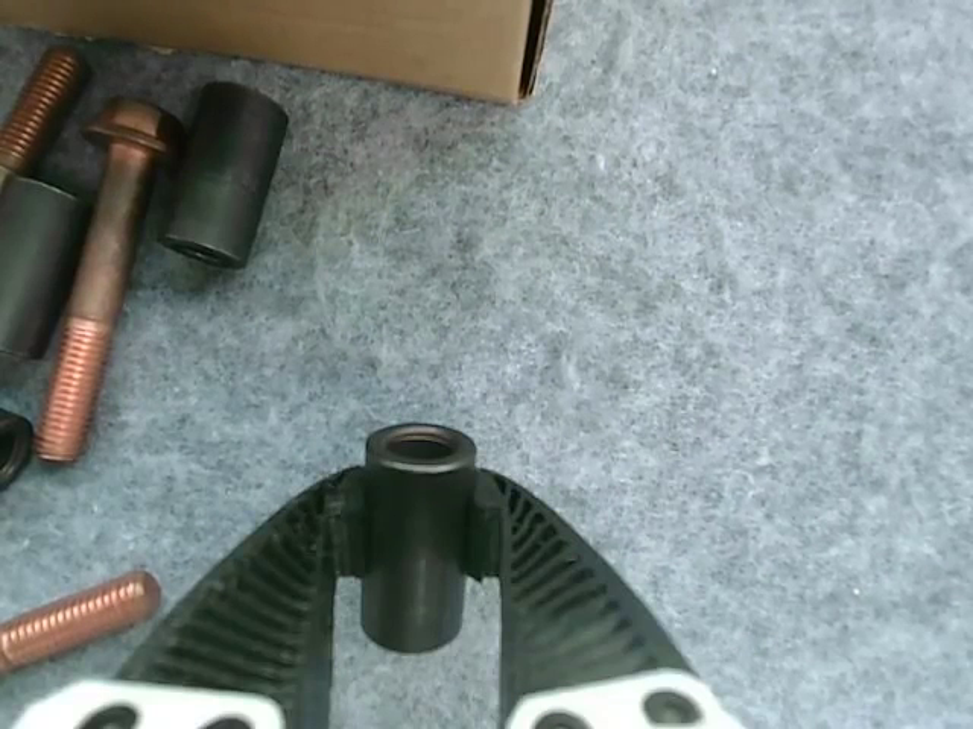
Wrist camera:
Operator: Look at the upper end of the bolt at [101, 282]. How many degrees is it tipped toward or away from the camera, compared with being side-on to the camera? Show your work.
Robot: Ends: upper [148, 105]; lower [53, 461]
Axis, lower to upper (right, down, forward): [0.22, -0.97, 0.06]
Result: 3 degrees away
